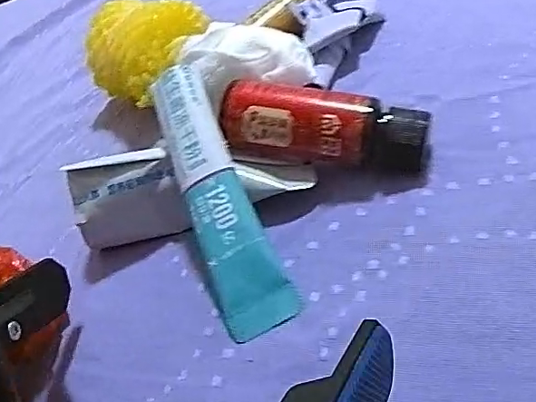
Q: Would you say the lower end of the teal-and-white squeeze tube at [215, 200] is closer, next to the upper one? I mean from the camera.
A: yes
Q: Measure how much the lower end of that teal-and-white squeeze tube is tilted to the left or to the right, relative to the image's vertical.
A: right by 20 degrees
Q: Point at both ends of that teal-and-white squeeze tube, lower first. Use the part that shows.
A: [270, 330] and [172, 66]
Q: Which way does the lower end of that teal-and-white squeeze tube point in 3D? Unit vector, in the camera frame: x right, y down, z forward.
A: x=0.38, y=0.87, z=-0.33
